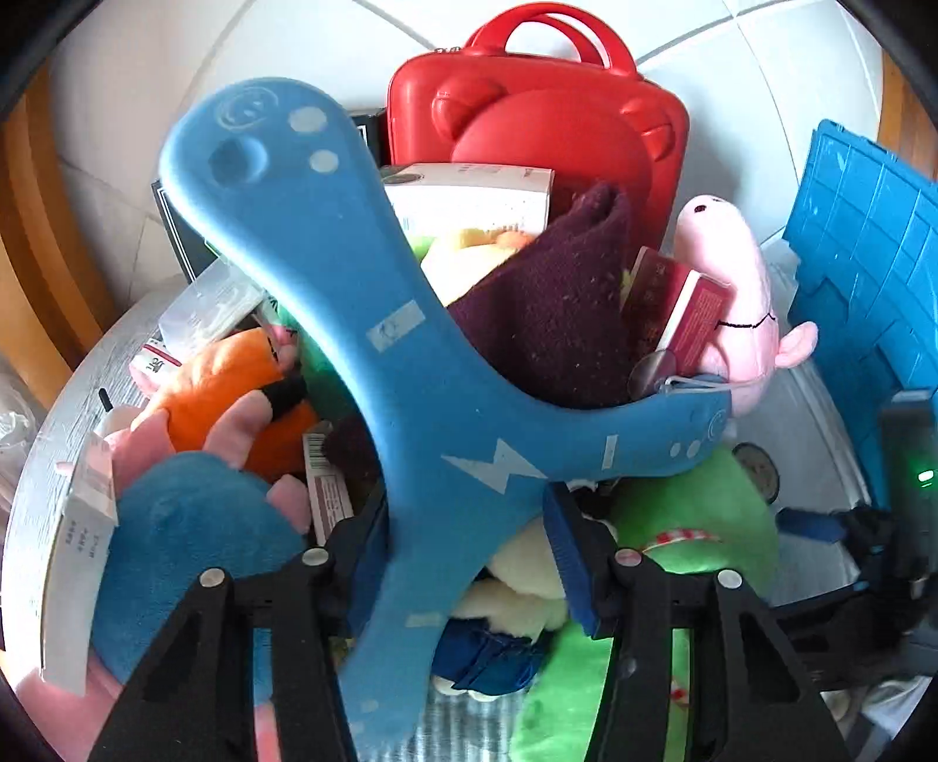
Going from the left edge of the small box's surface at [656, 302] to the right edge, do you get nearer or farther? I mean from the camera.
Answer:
nearer
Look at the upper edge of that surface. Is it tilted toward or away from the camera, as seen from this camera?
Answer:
away from the camera
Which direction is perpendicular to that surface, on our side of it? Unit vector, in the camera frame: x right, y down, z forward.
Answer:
[-0.69, -0.20, -0.70]
